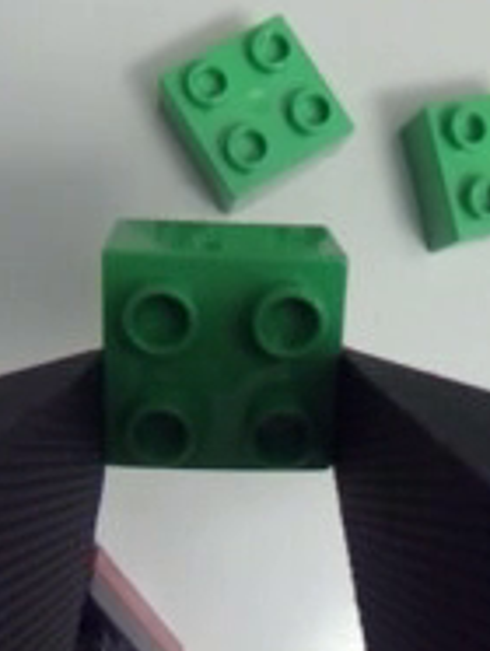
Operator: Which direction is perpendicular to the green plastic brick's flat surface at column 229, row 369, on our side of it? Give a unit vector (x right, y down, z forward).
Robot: (0.03, 0.35, -0.94)
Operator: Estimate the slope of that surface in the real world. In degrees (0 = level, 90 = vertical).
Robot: 23 deg
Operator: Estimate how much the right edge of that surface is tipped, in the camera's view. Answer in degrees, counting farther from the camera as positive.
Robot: 1
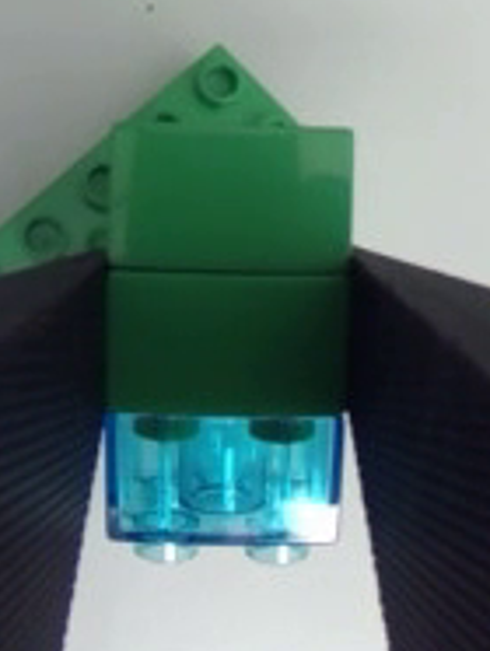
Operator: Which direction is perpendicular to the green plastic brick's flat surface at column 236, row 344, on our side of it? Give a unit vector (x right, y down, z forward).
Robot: (0.02, 0.14, -0.99)
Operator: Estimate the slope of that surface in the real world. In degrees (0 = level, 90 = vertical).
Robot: 13 deg
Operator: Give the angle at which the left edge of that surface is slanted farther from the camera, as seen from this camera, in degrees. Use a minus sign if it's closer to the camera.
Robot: -1
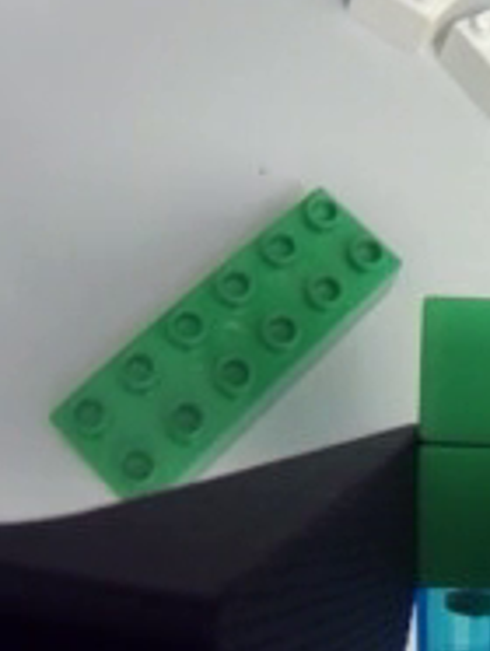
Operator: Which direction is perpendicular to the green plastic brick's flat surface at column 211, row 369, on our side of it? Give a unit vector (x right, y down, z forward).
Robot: (0.06, -0.40, -0.91)
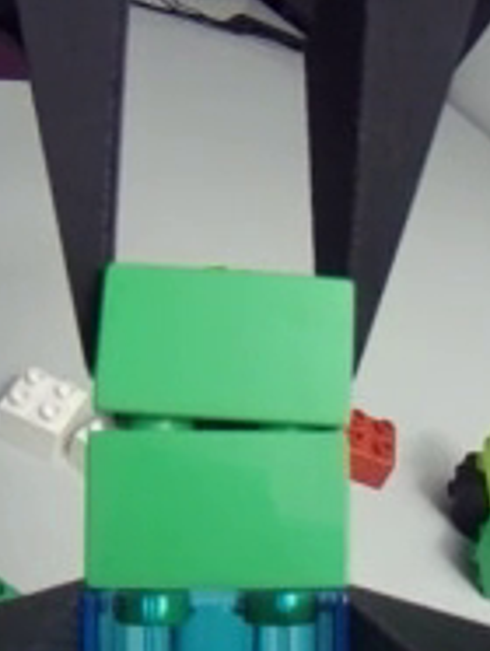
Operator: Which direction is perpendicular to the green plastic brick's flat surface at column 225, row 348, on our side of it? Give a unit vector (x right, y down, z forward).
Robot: (0.11, -0.20, -0.97)
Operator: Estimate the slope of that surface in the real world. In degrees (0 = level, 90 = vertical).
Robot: 42 deg
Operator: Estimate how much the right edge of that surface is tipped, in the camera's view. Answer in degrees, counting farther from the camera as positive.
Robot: 5
